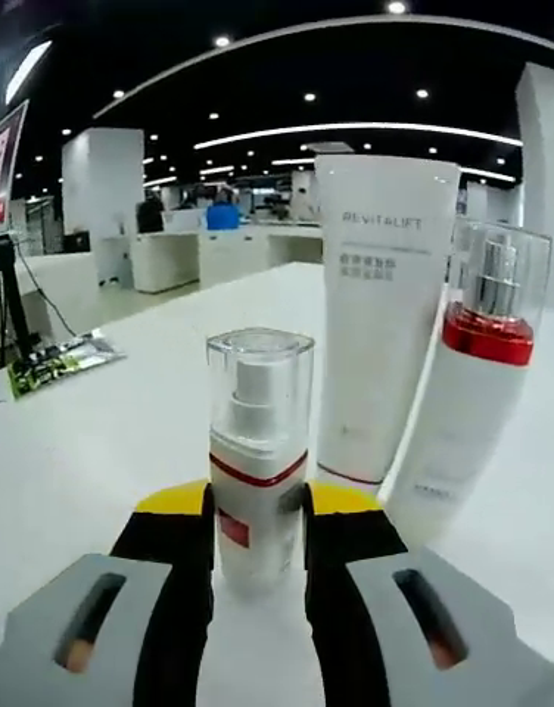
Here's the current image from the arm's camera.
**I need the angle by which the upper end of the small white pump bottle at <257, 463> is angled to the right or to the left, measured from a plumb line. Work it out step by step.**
Ends: upper <257, 327>; lower <256, 595>
Axis, lower to upper (right, down, forward): [0.02, -0.97, -0.24]
Up: [0.01, -0.90, -0.44]
Result: Right by 2 deg.

